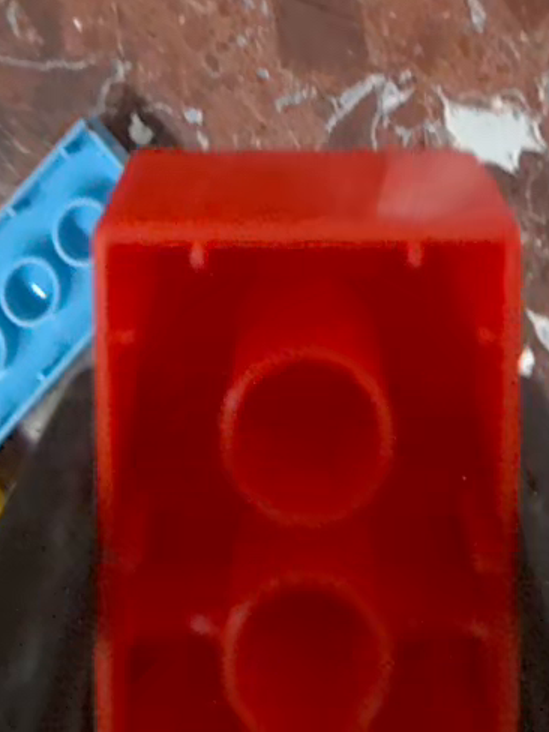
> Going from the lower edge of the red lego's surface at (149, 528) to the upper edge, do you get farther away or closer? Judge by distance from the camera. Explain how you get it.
Normal (right, down, forward): (-0.04, 0.38, -0.92)
Result: Closer
